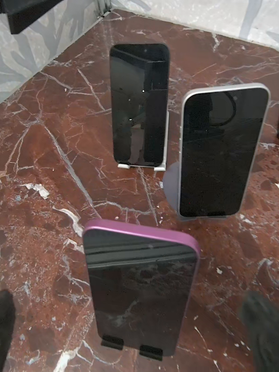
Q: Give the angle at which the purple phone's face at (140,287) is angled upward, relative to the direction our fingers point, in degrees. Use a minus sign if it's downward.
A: -7
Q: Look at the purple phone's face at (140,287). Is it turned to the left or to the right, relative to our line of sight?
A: to the left
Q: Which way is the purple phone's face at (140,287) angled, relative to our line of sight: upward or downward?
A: downward
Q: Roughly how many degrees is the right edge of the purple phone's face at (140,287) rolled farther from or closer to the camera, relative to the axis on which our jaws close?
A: 13° closer to the camera
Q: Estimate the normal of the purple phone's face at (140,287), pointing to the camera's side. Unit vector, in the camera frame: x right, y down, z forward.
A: x=-0.16, y=0.60, z=-0.79
